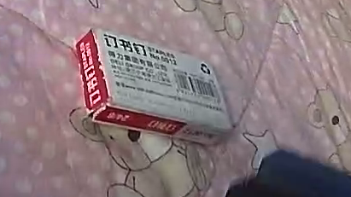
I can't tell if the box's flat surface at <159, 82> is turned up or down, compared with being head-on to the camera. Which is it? up
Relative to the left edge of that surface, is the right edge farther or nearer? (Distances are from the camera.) farther
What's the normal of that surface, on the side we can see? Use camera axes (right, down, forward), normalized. [0.60, -0.54, -0.60]
